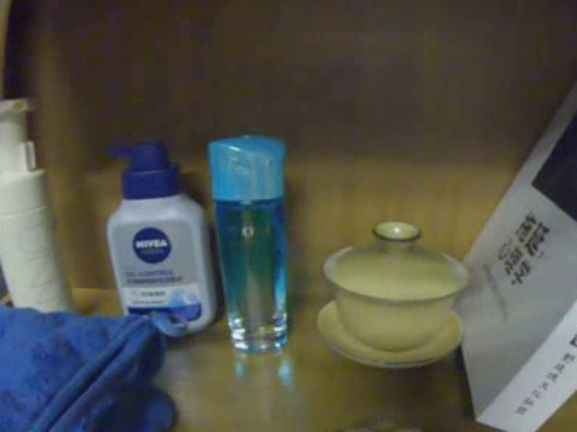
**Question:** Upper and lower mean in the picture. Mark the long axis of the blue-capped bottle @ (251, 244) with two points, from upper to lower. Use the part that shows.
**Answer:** (246, 136) and (262, 352)

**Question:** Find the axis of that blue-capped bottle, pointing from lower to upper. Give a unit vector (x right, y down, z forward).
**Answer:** x=-0.02, y=-0.93, z=-0.38

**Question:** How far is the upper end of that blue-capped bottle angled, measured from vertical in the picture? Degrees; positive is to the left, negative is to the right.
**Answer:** 4

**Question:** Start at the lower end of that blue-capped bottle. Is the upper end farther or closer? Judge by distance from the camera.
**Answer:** Closer

